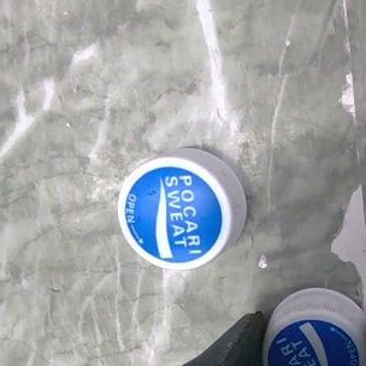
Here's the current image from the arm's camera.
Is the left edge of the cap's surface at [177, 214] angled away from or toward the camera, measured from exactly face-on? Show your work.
Normal (right, down, forward): (-0.29, 0.13, -0.95)
Result: Away from the camera.
